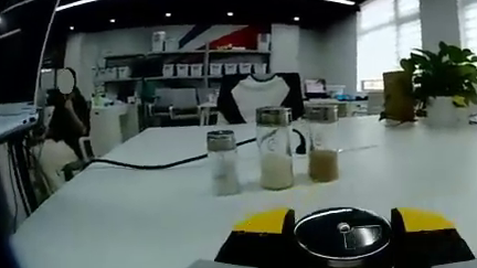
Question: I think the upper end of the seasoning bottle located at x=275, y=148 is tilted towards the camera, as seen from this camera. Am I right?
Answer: yes

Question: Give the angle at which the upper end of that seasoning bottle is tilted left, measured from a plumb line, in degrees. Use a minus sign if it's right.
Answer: 1

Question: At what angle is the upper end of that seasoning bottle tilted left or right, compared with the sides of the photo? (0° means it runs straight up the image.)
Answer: 5° left

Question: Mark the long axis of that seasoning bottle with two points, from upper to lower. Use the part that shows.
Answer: x=272, y=107 and x=279, y=188

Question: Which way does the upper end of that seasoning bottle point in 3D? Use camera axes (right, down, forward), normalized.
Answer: x=-0.08, y=-0.98, z=-0.18

